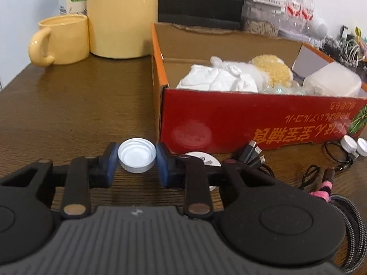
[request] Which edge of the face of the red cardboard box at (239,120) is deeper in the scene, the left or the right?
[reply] the right edge
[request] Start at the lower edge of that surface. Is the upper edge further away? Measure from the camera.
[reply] nope
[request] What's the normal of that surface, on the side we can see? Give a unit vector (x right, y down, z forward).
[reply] [0.13, 0.72, -0.69]
